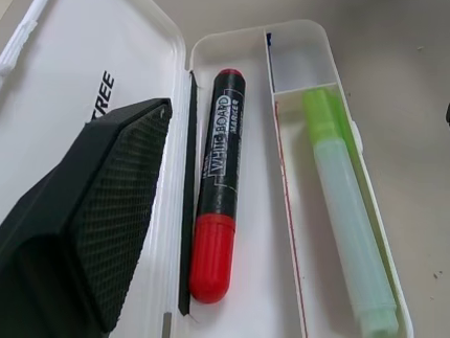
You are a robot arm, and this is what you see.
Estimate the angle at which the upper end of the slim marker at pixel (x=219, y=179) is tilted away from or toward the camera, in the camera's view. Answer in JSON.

{"direction": "away", "degrees": 31}

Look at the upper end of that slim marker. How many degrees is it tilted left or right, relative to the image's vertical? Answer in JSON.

{"direction": "right", "degrees": 5}

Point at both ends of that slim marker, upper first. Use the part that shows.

(x=229, y=69) and (x=208, y=303)

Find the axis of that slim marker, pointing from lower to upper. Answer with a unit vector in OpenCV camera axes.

(0.06, -0.86, 0.50)

